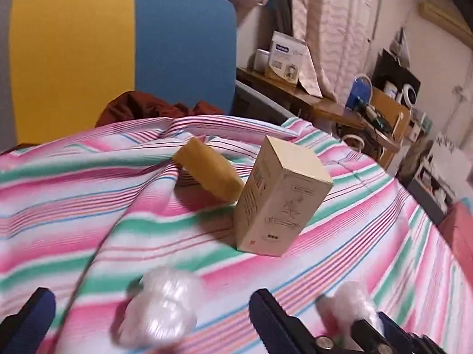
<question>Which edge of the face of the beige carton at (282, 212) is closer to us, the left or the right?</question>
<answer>The left edge.</answer>
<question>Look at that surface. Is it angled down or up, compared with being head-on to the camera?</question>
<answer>Down.</answer>
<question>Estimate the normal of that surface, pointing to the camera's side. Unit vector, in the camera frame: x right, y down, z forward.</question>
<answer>[0.11, 0.56, -0.82]</answer>
